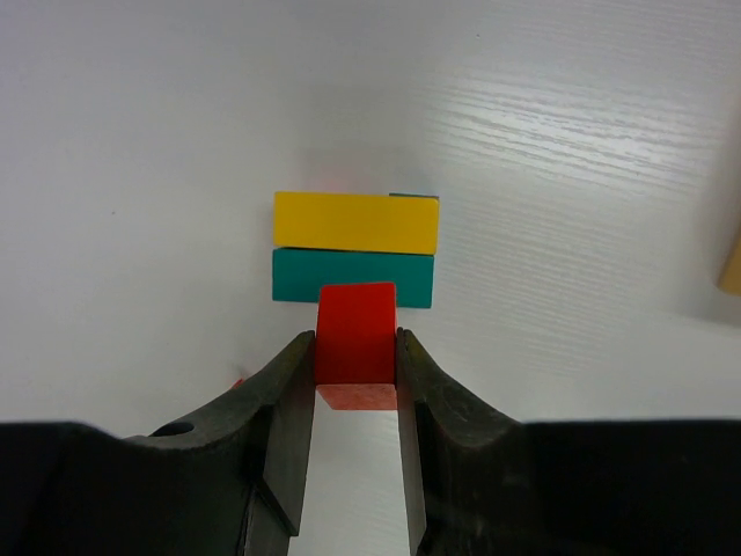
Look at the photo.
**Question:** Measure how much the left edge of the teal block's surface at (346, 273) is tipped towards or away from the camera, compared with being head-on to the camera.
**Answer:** 8 deg away from the camera

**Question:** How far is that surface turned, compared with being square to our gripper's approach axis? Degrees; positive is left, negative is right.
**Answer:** 6

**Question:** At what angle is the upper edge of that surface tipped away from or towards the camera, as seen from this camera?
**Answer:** 8 deg towards the camera

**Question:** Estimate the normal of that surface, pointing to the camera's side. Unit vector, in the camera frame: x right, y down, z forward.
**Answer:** x=-0.09, y=0.14, z=-0.99

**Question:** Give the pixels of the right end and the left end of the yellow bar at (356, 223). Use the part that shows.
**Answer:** (438, 224) and (274, 223)

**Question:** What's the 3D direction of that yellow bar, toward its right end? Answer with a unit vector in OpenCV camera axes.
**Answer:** x=0.99, y=0.02, z=-0.10

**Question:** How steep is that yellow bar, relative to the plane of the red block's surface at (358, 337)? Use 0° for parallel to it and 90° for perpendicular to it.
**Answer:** 2 deg

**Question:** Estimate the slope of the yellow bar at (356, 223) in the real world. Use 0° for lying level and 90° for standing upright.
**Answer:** 0 deg

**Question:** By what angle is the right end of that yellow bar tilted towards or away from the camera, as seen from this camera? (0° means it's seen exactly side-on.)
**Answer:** 8 deg towards the camera

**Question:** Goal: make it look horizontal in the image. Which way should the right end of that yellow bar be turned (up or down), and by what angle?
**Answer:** 0 deg

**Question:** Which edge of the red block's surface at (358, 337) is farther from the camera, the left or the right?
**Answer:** the left edge

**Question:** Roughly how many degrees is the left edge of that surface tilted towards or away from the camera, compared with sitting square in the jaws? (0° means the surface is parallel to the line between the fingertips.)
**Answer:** 5 deg away from the camera

